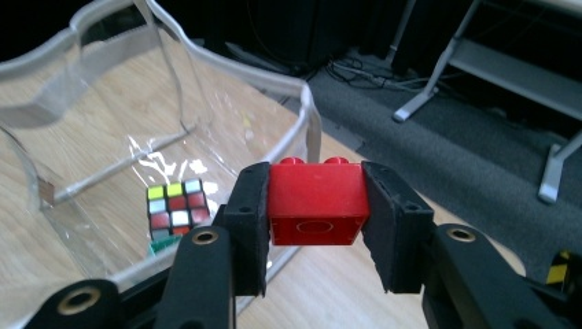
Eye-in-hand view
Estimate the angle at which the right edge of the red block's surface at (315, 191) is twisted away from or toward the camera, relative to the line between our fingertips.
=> Toward by 1°
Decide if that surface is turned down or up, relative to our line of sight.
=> Up
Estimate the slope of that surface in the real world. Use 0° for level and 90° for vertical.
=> 12°
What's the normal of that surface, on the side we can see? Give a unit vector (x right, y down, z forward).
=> [-0.02, -0.57, -0.82]
